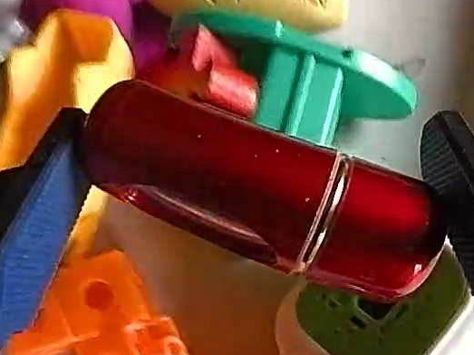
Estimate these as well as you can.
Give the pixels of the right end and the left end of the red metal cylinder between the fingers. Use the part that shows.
(438,257) and (86,118)
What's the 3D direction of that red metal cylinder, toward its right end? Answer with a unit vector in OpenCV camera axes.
x=0.91, y=0.38, z=-0.14
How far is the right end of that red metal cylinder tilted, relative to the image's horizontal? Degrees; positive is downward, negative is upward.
22
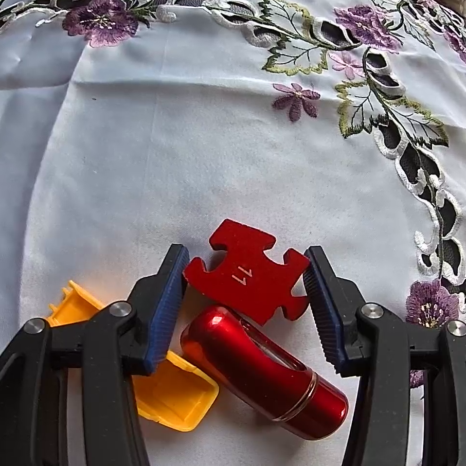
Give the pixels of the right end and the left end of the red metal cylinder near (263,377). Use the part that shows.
(339,426) and (193,320)
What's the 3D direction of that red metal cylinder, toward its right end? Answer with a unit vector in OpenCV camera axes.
x=0.75, y=0.64, z=-0.16
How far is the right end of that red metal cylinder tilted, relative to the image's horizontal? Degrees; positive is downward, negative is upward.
36
